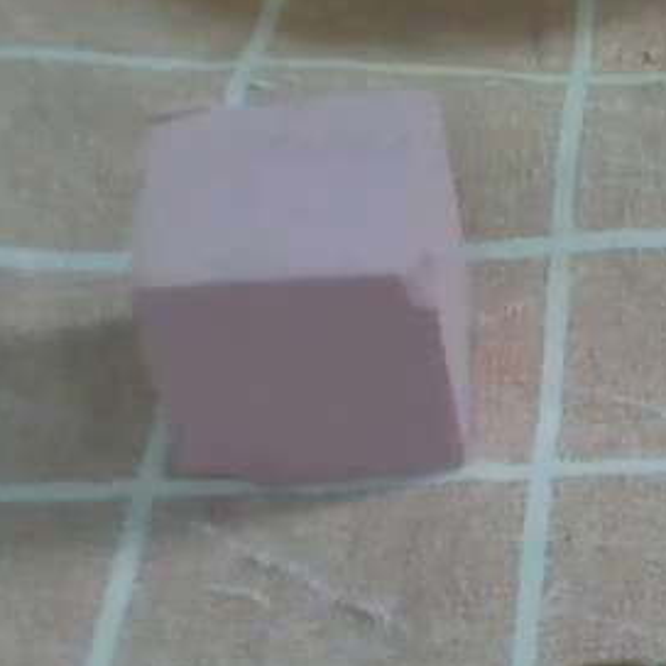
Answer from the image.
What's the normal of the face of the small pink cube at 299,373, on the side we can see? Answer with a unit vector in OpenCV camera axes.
x=-0.09, y=0.71, z=-0.70
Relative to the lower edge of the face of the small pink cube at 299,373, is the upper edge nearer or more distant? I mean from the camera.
Nearer
